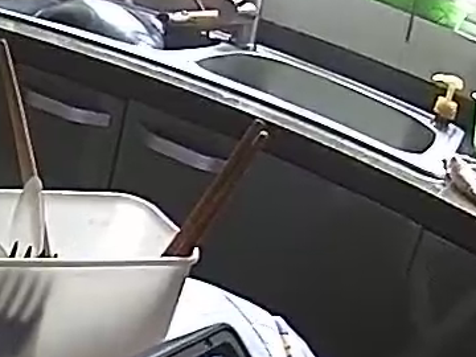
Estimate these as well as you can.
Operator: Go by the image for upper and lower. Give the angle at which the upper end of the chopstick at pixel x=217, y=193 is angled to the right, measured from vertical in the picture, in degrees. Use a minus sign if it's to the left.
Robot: 34
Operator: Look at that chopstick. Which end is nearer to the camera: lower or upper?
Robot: Upper.
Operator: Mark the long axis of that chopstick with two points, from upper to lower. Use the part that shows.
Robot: x=263, y=124 and x=169, y=262
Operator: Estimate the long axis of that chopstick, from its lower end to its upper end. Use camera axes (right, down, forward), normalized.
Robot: (0.58, -0.79, -0.19)
